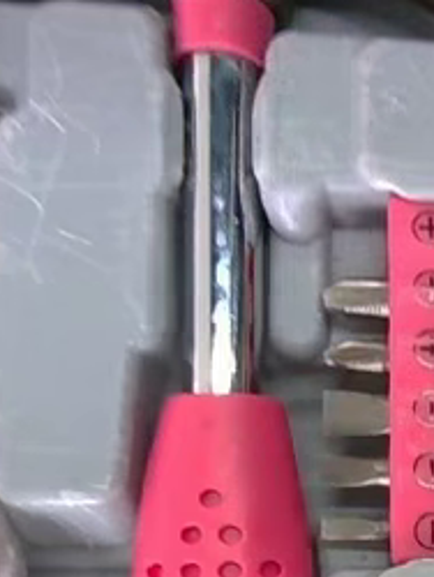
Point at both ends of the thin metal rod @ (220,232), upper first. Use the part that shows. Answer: (215,54) and (225,393)
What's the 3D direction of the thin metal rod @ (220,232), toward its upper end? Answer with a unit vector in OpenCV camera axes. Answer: x=0.02, y=-0.95, z=0.30
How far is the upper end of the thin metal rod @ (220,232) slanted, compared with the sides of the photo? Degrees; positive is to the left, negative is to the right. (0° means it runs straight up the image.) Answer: 2
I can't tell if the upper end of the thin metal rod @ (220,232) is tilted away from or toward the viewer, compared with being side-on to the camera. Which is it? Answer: away from the viewer
